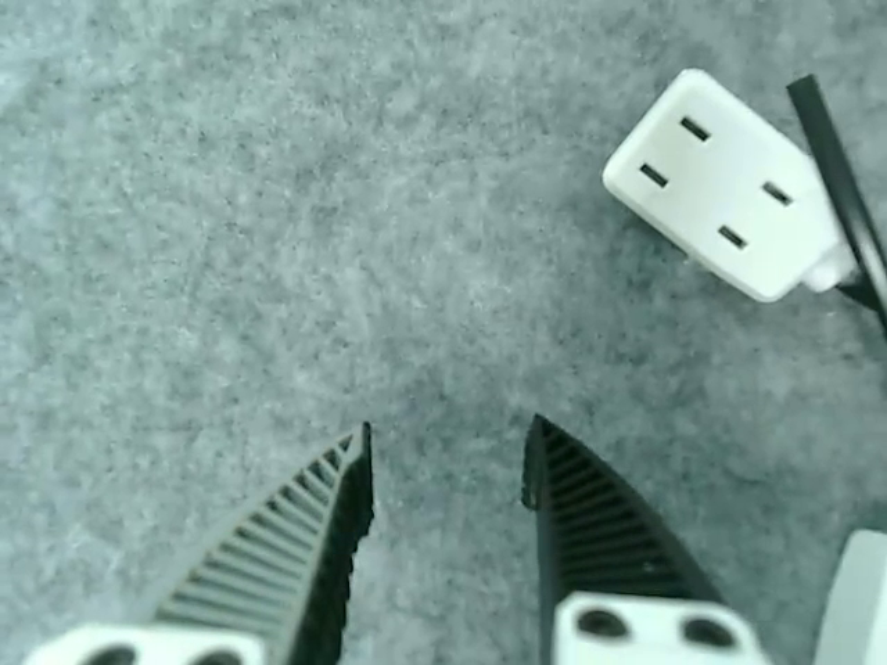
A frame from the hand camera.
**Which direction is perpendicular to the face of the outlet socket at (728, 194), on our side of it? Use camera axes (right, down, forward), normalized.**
[-0.28, 0.34, -0.90]

